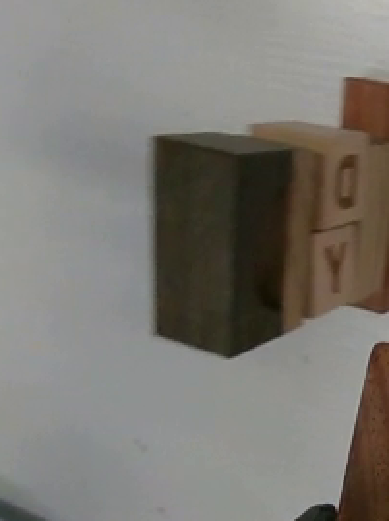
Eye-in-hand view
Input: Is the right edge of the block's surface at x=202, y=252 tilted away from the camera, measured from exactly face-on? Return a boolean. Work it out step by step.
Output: Normal (right, down, forward): (-0.59, 0.18, -0.78)
Result: False
